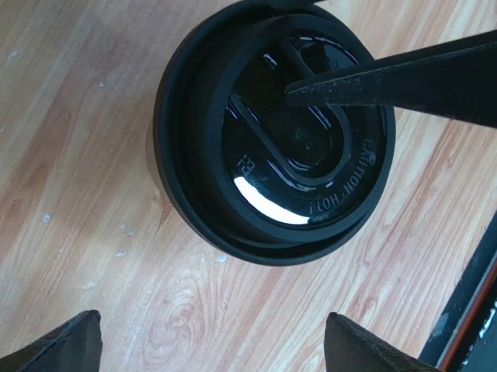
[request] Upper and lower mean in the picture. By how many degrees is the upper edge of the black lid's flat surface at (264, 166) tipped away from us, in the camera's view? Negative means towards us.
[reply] 0
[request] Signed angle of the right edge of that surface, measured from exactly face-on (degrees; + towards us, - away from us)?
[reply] -28
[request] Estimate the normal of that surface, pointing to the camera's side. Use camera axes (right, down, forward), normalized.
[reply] x=0.44, y=0.03, z=-0.90
